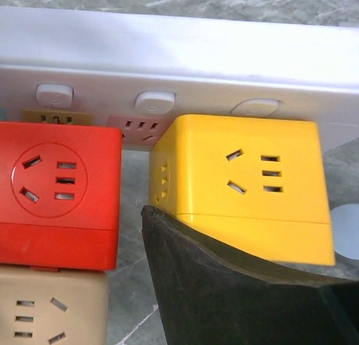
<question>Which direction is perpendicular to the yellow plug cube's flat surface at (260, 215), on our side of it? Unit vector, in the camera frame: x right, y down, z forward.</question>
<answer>x=0.32, y=-0.22, z=-0.92</answer>
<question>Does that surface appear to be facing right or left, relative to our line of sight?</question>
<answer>right</answer>
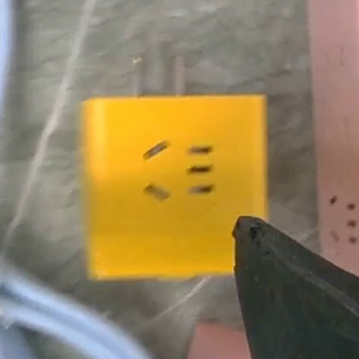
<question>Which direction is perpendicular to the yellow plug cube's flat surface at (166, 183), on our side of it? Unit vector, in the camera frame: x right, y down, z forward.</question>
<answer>x=0.19, y=0.06, z=-0.98</answer>
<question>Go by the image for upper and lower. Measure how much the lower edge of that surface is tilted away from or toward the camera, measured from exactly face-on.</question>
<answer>4 degrees away from the camera</answer>
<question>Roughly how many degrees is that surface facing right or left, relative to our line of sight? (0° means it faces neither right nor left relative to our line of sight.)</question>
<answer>10 degrees right</answer>
